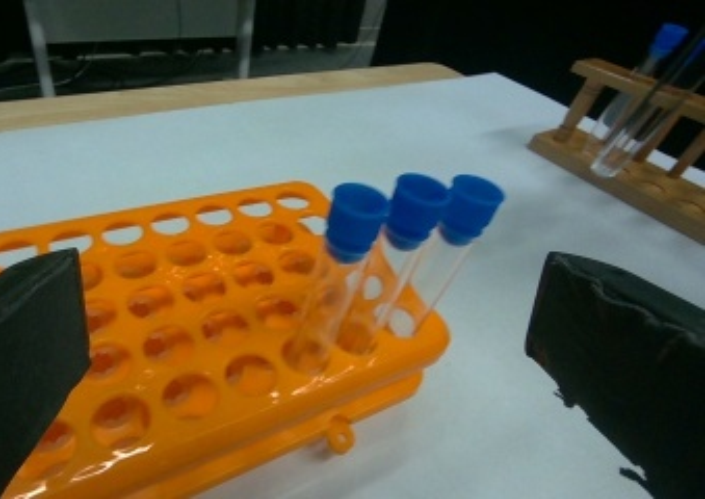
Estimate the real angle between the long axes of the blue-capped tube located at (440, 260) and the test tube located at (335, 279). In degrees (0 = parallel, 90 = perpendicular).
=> 2°.
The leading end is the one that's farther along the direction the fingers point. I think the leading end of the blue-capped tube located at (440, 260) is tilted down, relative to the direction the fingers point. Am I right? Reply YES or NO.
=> YES
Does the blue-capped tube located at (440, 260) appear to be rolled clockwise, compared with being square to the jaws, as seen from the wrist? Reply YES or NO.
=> YES
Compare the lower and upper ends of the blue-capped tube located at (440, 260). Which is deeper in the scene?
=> The lower end.
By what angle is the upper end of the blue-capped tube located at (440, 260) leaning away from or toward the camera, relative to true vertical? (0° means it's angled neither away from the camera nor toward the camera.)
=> Toward the camera by 2°.
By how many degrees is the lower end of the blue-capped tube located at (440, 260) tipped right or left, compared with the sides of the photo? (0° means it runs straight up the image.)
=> Left by 30°.
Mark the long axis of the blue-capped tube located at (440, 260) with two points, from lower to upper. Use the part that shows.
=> (396, 335) and (486, 180)
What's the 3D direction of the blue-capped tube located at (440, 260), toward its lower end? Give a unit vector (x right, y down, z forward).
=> x=-0.26, y=0.71, z=0.66
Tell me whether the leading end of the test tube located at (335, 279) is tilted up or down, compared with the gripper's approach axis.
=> Down.
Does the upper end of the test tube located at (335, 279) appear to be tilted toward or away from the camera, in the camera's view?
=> Toward the camera.
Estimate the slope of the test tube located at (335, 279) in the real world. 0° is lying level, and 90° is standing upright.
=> 89°.
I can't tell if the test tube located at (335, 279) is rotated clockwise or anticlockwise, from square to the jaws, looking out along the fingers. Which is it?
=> Clockwise.
